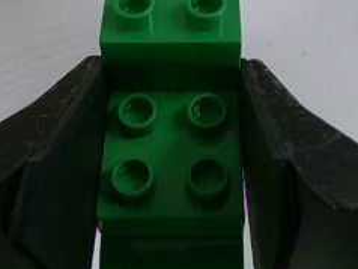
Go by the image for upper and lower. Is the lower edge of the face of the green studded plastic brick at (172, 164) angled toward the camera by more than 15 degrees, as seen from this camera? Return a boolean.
True
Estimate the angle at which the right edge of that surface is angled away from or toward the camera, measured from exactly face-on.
Toward by 1 degree
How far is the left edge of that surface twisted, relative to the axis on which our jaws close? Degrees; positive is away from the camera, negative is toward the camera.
-2
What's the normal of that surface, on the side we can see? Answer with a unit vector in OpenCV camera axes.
x=0.00, y=-0.46, z=-0.89
